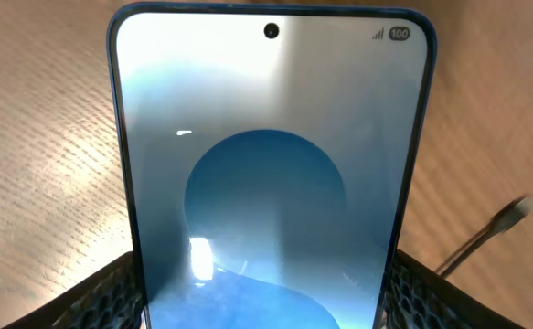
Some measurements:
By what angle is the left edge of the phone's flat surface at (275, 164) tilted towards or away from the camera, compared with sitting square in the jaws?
1° away

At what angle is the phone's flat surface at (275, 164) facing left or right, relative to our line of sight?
2° right

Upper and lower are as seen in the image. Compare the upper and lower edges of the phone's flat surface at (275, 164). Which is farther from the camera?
Lower

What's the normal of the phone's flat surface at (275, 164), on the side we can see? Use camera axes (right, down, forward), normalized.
x=0.00, y=0.32, z=-0.95

